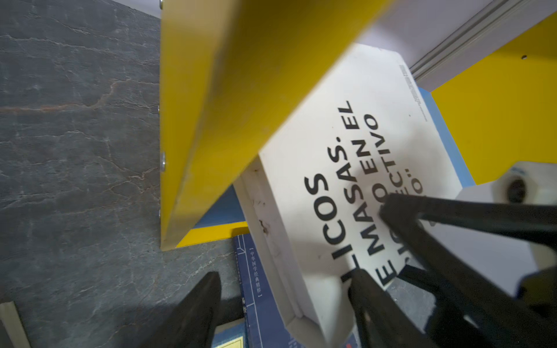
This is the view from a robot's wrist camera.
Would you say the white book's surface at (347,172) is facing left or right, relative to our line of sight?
right

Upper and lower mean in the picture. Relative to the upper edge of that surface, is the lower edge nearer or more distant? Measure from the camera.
nearer

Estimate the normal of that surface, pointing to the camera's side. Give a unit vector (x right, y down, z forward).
[0.46, -0.34, -0.82]

